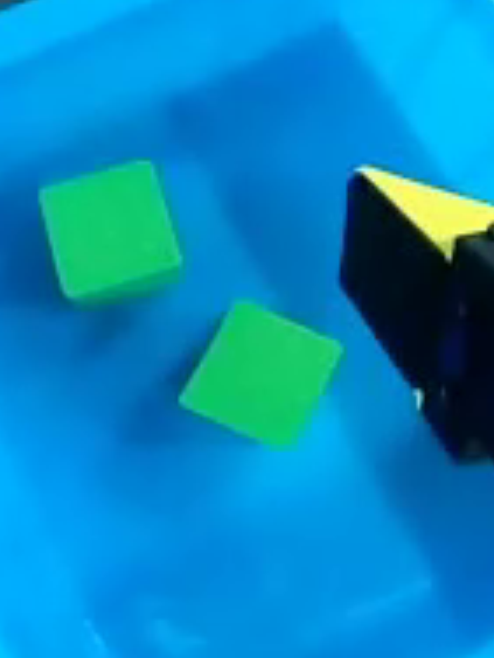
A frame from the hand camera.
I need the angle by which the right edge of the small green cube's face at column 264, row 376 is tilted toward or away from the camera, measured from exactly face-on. 8 degrees away from the camera
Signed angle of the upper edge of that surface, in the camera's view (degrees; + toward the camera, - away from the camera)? -3
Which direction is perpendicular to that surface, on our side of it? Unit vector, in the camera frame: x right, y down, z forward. [0.12, -0.11, -0.99]
